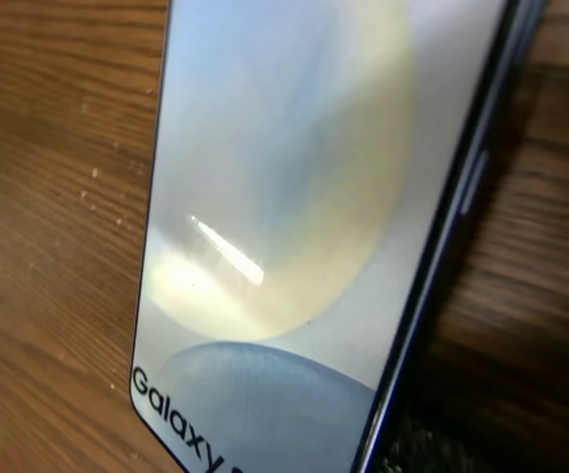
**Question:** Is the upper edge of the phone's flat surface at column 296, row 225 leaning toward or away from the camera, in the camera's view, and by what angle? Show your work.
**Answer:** Normal (right, down, forward): x=-0.45, y=0.11, z=-0.89
Result: Toward by 6 deg

